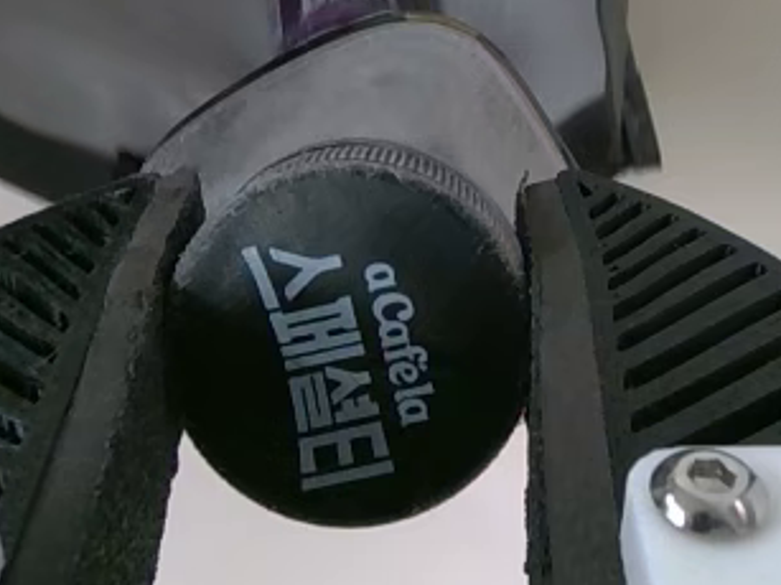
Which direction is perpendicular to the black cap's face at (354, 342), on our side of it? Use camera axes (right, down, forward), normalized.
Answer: x=-0.05, y=0.32, z=-0.95
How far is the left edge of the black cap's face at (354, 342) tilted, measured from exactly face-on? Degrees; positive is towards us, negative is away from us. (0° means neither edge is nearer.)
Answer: -5
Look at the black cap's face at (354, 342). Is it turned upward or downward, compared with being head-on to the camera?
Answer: downward
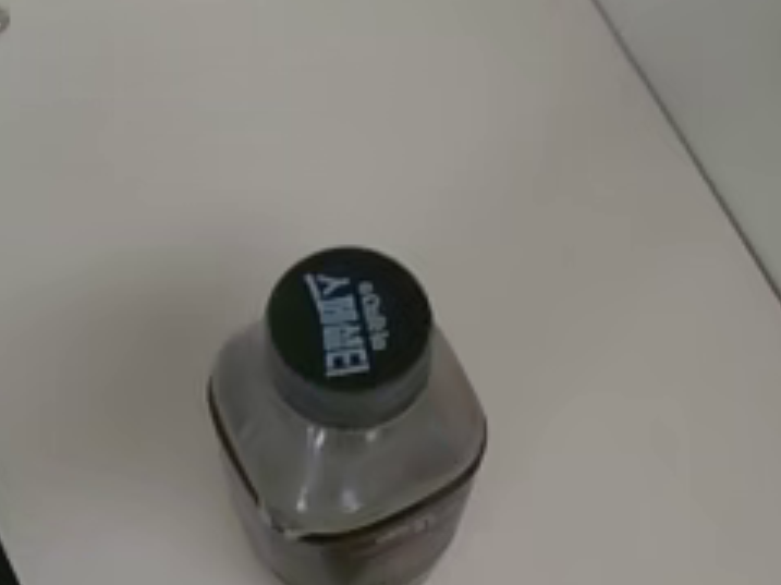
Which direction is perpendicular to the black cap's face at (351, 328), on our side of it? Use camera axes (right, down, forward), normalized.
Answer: x=0.04, y=-0.50, z=-0.87
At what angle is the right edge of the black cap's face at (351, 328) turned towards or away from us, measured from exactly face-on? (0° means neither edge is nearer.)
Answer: away from us by 1 deg
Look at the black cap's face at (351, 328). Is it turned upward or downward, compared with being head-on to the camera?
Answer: upward
